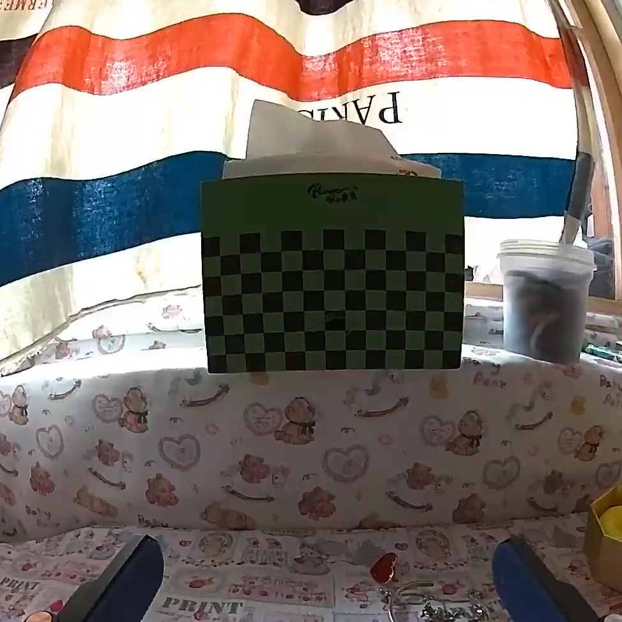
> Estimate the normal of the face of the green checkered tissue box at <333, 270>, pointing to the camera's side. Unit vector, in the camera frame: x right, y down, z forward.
(-0.01, 0.09, -1.00)
